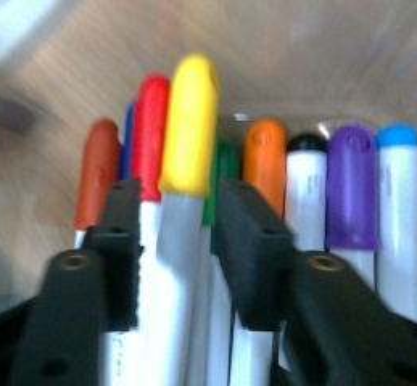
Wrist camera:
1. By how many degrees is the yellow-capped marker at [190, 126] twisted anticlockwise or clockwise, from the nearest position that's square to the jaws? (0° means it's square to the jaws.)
clockwise by 7°
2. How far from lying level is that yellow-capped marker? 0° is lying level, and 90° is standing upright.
0°
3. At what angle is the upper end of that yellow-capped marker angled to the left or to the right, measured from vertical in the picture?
right by 6°
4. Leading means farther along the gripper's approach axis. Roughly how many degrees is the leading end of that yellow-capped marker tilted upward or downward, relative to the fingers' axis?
up by 68°
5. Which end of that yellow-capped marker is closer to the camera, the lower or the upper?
lower
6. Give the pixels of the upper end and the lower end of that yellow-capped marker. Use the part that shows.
[198, 54] and [183, 194]
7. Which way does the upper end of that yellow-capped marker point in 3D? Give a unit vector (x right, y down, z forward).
[0.10, -0.99, 0.09]
